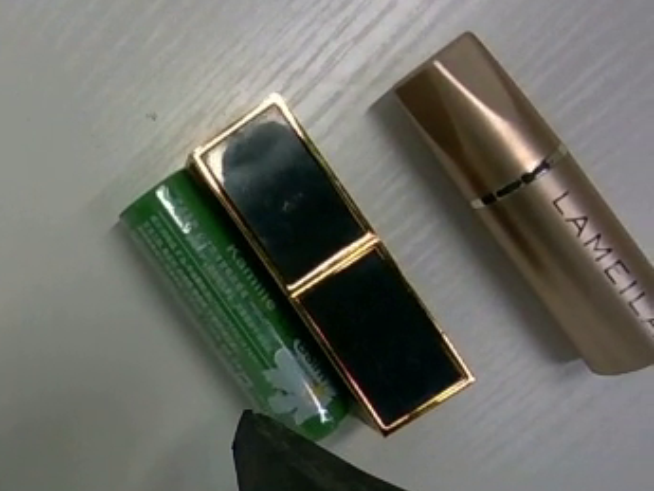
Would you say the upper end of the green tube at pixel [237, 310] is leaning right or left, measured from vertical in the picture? left
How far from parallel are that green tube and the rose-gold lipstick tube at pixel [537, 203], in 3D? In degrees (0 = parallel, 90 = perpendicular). 1 degree
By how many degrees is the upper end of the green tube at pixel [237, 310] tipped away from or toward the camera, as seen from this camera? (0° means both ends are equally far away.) 7 degrees toward the camera
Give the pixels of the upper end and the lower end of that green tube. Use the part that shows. [151, 189] and [326, 436]
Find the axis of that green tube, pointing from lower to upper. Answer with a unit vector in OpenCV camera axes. x=-0.56, y=-0.82, z=-0.12
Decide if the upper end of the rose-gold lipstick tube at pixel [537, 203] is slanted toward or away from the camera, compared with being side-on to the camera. toward the camera
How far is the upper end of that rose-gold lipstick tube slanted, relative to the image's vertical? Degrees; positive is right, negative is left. -34
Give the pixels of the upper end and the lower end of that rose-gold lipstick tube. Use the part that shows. [435, 53] and [646, 365]
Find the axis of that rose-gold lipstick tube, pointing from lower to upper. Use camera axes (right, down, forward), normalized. x=-0.55, y=-0.83, z=-0.12
